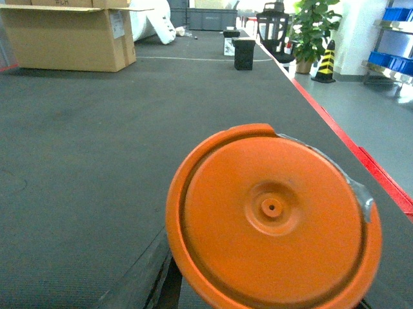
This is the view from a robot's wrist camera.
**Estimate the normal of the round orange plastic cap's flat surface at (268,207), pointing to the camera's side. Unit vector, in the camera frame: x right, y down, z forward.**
[-0.06, -0.07, -1.00]

